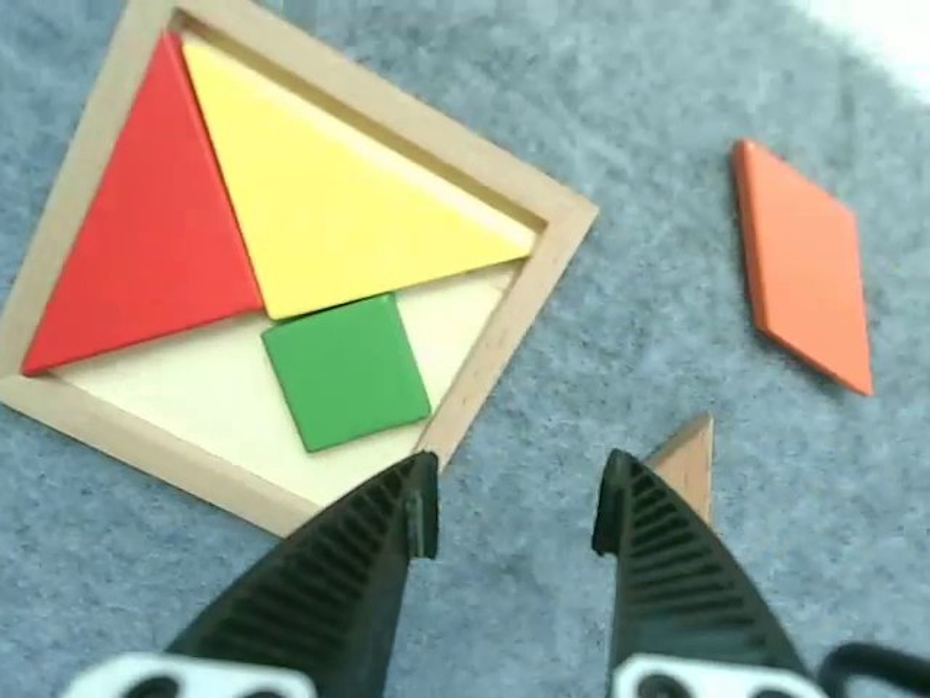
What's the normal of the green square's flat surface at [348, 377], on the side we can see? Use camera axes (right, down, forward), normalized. [-0.02, 0.23, -0.97]
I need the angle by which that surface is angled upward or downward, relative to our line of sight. 16 degrees down.
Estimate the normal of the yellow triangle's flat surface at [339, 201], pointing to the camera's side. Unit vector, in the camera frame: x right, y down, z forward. [-0.01, 0.20, -0.98]
